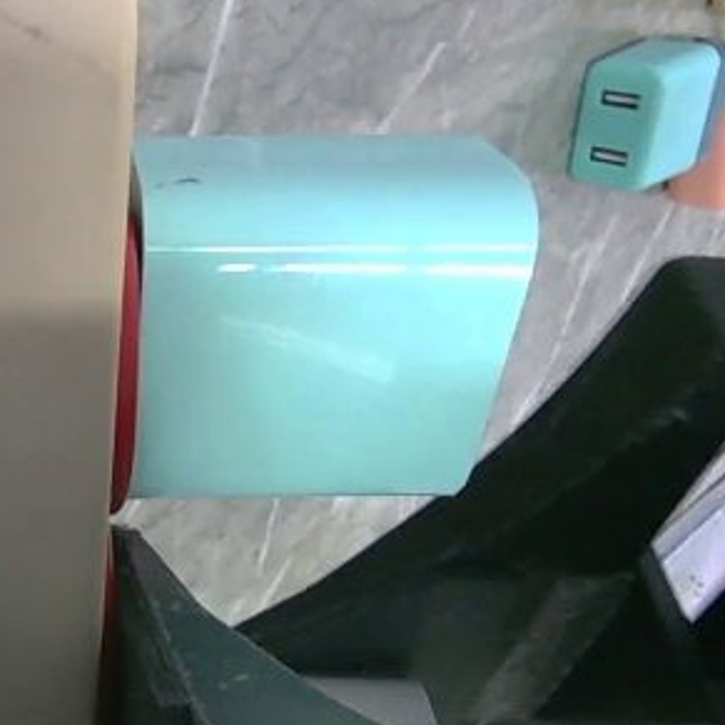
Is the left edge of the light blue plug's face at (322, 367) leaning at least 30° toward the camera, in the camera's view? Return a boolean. False
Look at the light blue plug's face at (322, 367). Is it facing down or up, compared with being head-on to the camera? Down.
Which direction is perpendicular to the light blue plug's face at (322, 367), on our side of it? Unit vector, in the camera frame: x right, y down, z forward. [0.28, 0.51, -0.81]
